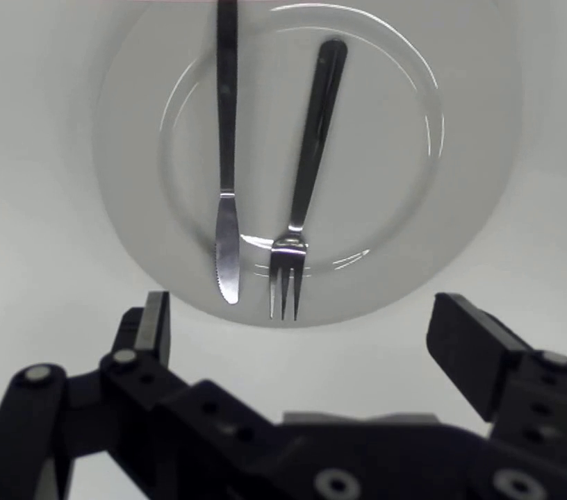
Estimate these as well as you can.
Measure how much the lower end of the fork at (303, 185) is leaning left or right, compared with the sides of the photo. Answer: Left by 13 degrees
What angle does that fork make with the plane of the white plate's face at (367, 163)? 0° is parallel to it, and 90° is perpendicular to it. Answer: 0 degrees
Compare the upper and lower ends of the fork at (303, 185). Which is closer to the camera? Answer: Upper
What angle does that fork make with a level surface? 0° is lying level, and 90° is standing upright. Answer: 2 degrees
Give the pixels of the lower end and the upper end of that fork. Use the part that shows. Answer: (273, 319) and (337, 38)
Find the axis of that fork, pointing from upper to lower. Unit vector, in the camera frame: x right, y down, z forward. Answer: x=-0.19, y=0.86, z=0.47
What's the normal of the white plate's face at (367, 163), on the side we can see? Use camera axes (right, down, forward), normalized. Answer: x=0.10, y=0.50, z=-0.86
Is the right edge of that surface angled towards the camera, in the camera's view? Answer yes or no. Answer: No
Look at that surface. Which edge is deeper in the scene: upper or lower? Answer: Lower
